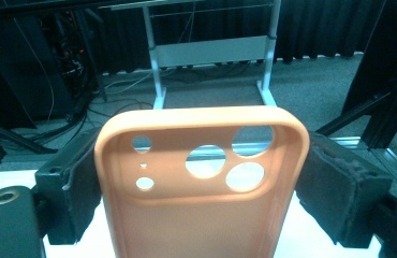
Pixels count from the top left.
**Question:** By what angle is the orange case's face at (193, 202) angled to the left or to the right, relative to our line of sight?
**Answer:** right by 8°

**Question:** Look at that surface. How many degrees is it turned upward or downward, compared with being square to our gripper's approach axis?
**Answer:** down by 5°

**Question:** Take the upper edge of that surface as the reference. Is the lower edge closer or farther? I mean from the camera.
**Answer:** farther

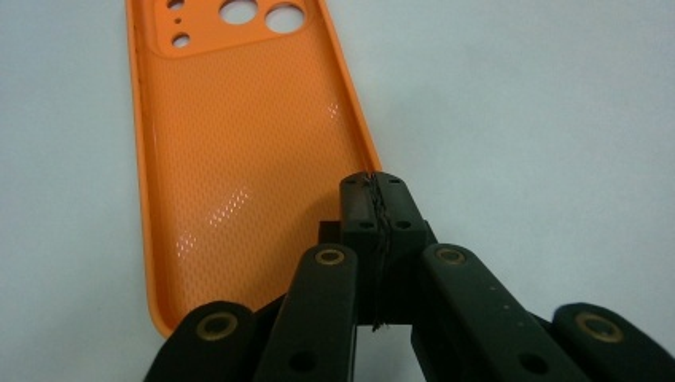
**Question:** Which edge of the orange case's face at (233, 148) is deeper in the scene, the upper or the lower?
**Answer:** upper

